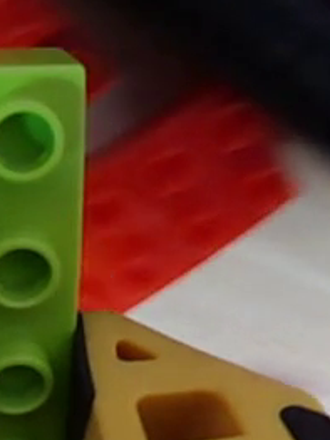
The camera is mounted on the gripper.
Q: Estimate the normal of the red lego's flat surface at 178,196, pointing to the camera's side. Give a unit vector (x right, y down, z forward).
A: x=0.17, y=0.24, z=-0.96
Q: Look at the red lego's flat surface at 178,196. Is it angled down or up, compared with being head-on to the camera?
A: down
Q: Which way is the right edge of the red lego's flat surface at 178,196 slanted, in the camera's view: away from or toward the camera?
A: away
